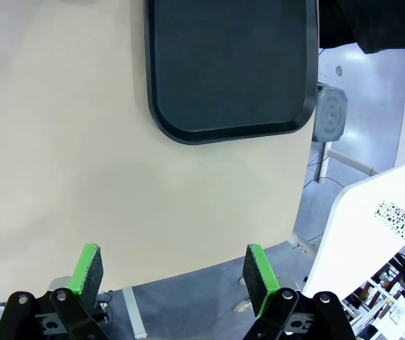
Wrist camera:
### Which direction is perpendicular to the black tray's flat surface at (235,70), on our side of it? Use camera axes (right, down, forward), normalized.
x=0.43, y=0.35, z=-0.83

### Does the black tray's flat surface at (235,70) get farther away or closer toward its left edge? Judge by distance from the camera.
Closer

